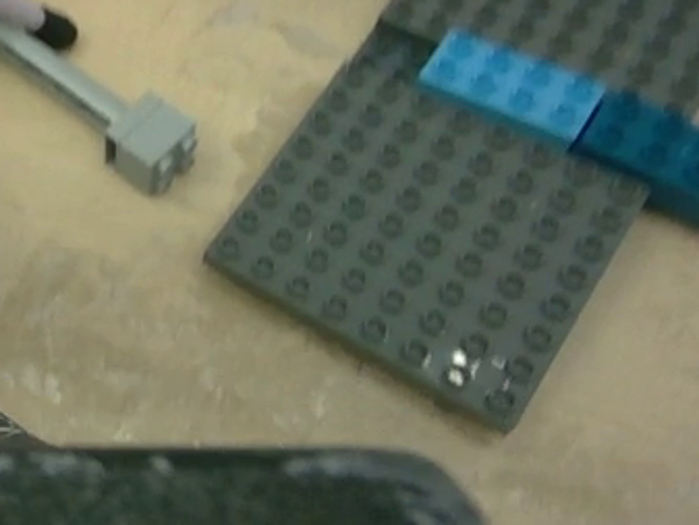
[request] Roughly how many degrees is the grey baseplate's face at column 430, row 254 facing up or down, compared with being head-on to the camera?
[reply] 27 degrees up
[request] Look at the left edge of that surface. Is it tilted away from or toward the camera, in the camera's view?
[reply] toward
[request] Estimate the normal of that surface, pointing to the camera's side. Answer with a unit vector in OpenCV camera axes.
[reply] [0.21, -0.42, -0.88]
